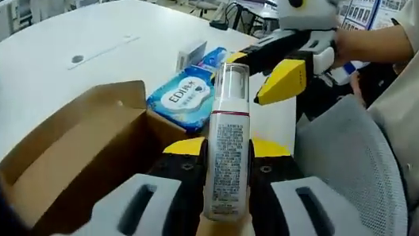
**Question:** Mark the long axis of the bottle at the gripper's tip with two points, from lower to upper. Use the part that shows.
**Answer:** (223,221) and (233,63)

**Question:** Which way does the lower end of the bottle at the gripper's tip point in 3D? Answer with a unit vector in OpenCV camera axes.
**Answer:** x=-0.11, y=0.96, z=-0.24

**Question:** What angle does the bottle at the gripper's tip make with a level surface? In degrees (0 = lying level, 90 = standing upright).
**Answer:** 28°.

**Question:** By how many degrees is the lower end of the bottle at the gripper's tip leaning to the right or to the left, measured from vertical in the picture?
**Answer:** Left by 4°.

